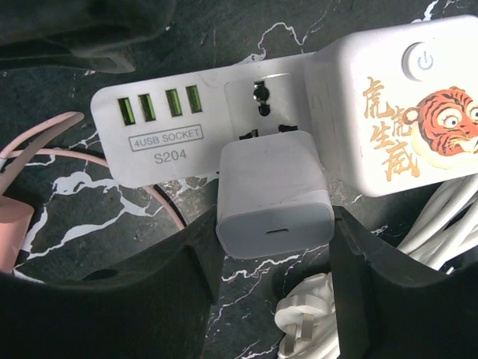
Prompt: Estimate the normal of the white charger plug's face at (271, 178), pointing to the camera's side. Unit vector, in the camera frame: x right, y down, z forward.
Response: x=-0.20, y=-0.70, z=-0.69

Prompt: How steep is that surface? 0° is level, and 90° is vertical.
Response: 60°.

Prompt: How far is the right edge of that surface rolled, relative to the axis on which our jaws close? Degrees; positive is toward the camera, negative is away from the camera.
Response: 5

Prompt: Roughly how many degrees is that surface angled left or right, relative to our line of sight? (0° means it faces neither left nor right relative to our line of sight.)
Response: Left by 11°.

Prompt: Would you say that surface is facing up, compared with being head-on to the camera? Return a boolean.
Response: True

